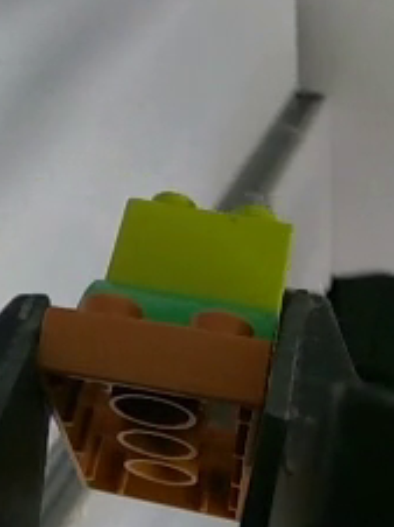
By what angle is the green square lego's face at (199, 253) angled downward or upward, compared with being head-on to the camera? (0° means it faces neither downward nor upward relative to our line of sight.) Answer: 27 degrees up
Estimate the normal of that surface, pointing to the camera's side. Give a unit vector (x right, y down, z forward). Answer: [0.05, -0.44, -0.90]
